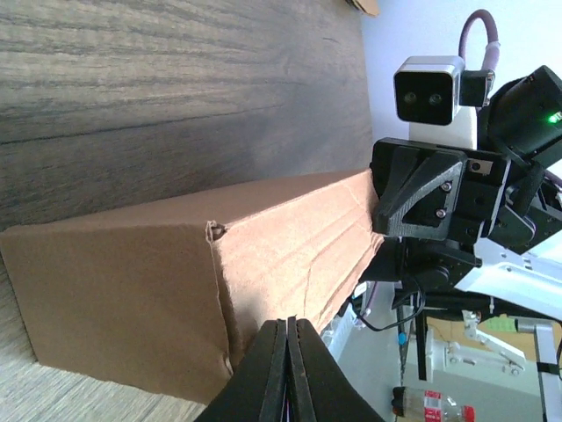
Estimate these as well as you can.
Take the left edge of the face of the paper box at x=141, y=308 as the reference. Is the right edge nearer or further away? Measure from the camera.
Nearer
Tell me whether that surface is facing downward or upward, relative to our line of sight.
Down
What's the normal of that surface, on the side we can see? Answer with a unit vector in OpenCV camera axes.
x=-0.43, y=0.24, z=-0.87
